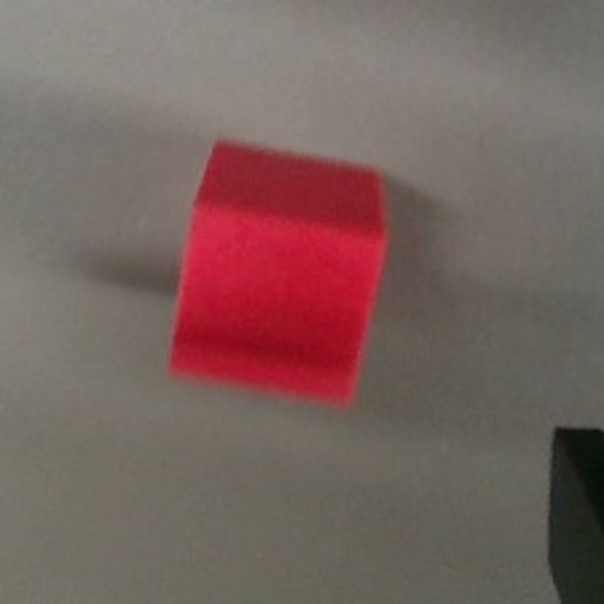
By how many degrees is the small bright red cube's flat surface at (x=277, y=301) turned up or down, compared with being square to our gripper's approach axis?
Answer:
Down by 10°.
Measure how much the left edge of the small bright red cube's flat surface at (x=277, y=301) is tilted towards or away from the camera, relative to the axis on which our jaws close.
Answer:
Away by 3°.
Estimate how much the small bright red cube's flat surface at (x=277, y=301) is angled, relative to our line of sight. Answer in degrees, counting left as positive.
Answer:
5
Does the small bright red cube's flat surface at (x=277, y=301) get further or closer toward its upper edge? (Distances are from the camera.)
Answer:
Closer.
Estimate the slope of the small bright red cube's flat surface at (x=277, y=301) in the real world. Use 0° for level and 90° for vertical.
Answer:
2°.
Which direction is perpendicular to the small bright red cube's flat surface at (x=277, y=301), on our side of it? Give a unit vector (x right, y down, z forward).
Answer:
(-0.06, 0.44, -0.90)
